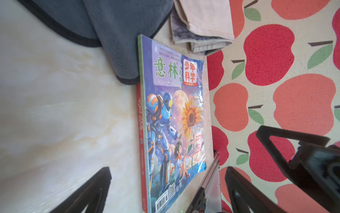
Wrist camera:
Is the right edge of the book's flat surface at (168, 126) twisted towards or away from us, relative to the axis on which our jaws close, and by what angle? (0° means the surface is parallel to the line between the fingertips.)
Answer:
away from us by 50°
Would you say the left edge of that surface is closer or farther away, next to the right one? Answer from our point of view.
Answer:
closer
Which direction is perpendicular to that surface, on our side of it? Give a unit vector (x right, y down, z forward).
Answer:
x=0.78, y=0.00, z=-0.63
